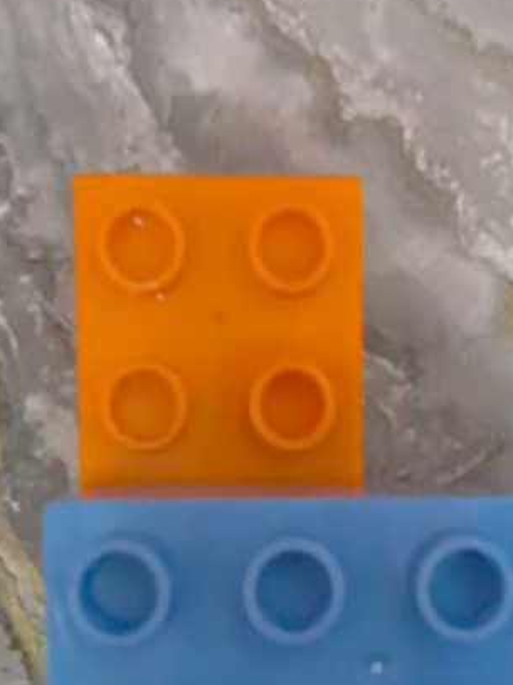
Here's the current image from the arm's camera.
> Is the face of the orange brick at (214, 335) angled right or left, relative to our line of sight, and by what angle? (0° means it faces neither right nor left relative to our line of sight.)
4° left
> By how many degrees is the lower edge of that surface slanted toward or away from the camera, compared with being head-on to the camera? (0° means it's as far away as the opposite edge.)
5° toward
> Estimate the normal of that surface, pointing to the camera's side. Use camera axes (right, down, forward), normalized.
x=-0.03, y=-0.08, z=-1.00
